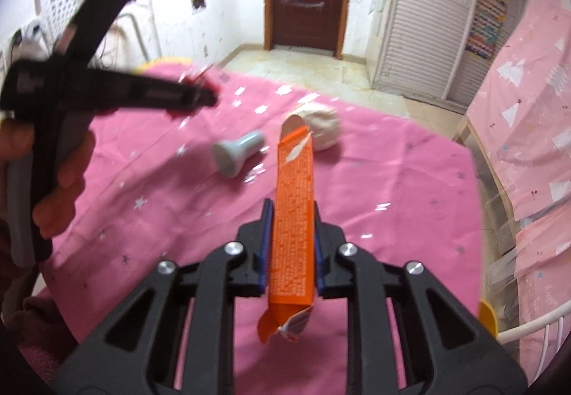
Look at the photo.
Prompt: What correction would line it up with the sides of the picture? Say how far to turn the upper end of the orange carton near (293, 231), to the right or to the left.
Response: Turn it left by 2 degrees.

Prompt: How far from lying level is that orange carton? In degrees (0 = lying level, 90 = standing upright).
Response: 6 degrees.

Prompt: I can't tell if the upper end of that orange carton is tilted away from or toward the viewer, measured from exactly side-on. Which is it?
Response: Away.

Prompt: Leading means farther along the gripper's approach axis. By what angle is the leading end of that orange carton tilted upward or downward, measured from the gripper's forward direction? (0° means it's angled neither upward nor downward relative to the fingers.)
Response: Up by 38 degrees.

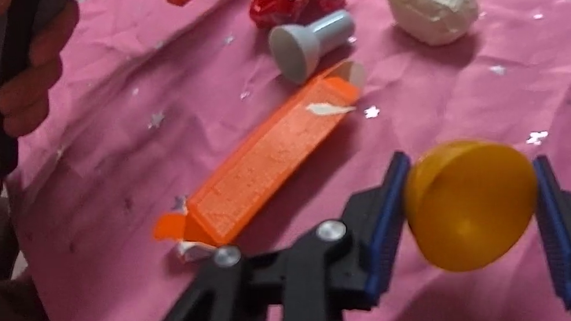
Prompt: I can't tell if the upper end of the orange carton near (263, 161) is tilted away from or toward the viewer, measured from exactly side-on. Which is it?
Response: Away.

